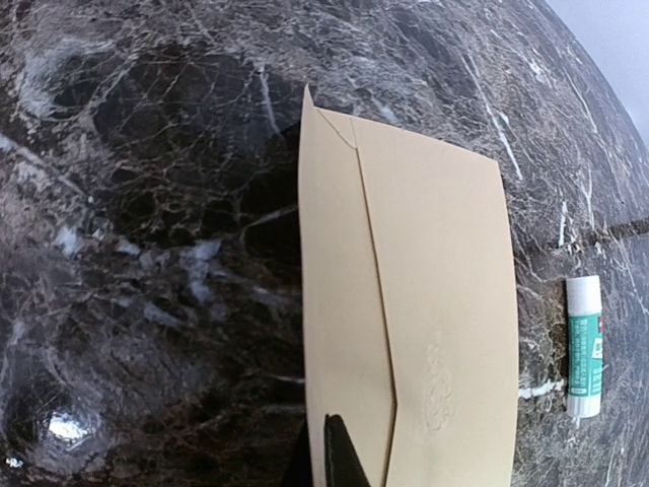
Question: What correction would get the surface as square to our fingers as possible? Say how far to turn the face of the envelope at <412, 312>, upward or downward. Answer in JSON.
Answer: {"turn": "down", "degrees": 35}

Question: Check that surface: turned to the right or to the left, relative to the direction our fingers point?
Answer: Right

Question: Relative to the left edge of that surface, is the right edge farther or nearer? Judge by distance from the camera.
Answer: Farther

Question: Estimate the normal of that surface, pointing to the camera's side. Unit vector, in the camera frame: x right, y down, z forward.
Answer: (0.42, -0.19, -0.89)

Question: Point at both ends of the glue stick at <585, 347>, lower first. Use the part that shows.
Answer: <583, 418> and <582, 277>

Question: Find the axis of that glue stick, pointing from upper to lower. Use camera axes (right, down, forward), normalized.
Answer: (0.04, 0.98, -0.19)

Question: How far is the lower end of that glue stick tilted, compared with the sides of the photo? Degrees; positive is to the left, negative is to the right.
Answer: 0

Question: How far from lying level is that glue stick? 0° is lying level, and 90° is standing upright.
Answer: 0 deg

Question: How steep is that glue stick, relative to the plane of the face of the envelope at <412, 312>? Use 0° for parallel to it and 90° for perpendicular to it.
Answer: 0 deg

